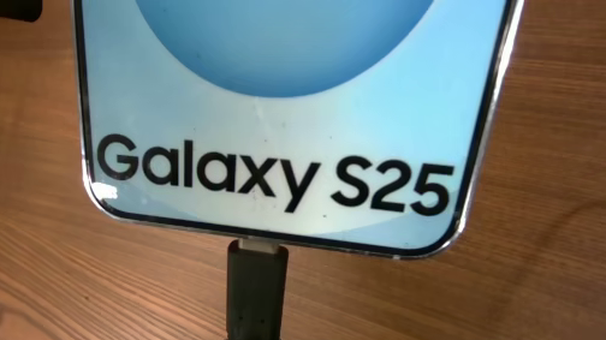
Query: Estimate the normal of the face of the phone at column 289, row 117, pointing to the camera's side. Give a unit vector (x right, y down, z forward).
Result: [-0.06, 0.14, -0.99]
